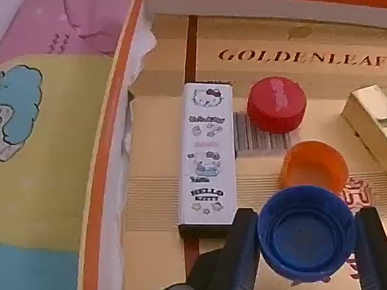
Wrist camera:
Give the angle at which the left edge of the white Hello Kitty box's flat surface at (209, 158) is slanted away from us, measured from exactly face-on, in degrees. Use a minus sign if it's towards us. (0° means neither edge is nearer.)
-4
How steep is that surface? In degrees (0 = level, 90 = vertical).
5 degrees
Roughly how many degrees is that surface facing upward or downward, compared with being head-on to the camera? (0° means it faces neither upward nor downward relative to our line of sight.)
32 degrees upward
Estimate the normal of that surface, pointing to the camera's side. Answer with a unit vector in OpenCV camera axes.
x=0.02, y=-0.56, z=-0.83
